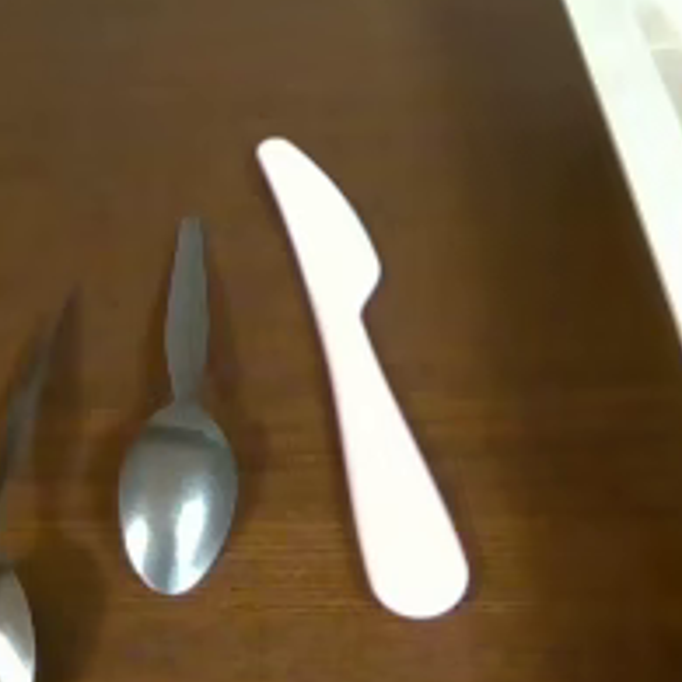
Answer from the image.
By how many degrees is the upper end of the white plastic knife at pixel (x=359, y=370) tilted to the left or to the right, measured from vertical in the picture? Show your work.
Ends: upper (x=296, y=132); lower (x=424, y=618)
Result: To the left by 15 deg

